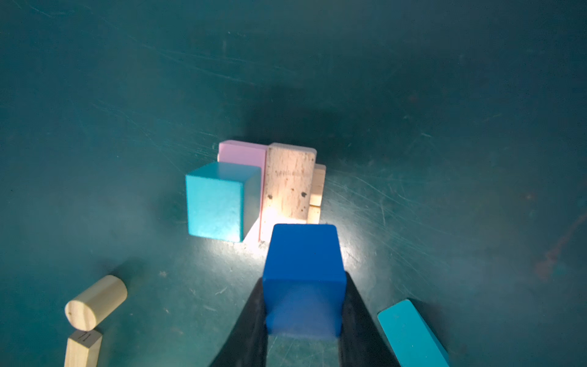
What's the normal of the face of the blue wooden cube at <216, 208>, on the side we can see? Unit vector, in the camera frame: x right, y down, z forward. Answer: [-0.12, 0.26, -0.96]
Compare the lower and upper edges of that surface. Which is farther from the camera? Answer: lower
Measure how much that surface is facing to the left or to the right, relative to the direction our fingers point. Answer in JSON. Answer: {"direction": "left", "degrees": 7}
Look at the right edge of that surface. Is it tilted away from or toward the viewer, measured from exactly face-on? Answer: toward
